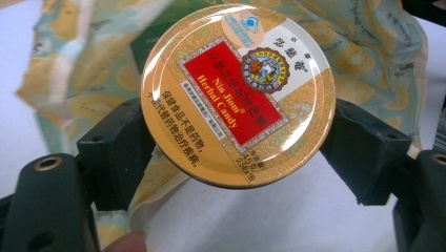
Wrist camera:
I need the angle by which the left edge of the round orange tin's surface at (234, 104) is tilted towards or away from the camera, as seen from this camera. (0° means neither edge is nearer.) 5° towards
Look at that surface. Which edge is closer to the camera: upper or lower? lower
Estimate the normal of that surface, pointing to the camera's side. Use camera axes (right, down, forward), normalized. [0.03, -0.21, -0.98]
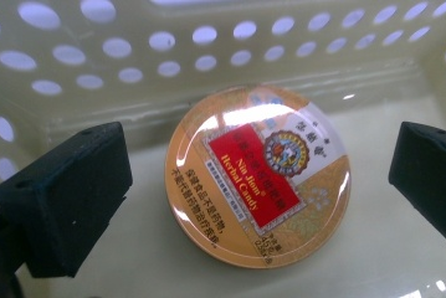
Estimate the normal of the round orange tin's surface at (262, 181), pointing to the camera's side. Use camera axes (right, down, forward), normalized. [0.06, -0.25, -0.97]
